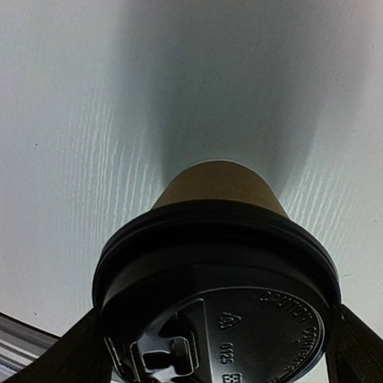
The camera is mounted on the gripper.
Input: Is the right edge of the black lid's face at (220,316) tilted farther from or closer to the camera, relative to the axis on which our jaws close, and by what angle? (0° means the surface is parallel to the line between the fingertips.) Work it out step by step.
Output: Normal (right, down, forward): x=-0.01, y=0.34, z=-0.94
Line between the fingertips: x=1.00, y=-0.01, z=-0.09
Result: 4° farther
